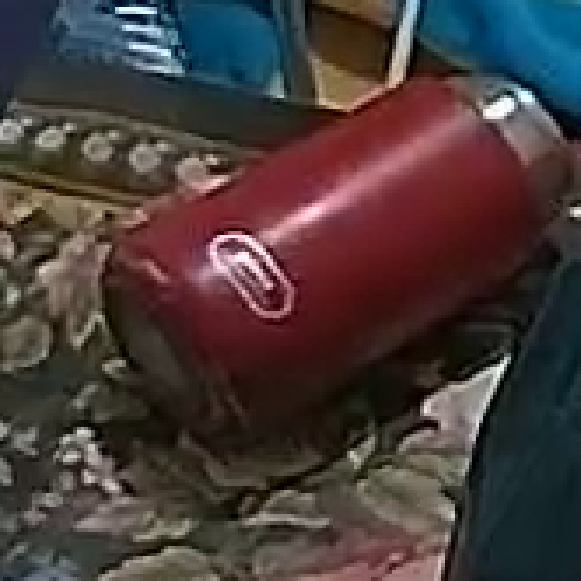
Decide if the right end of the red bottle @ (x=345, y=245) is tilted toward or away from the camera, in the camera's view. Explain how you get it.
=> Ends: right (x=553, y=113); left (x=135, y=370)
Axis, left to right (right, down, forward): [0.76, -0.50, 0.43]
Result: Away.
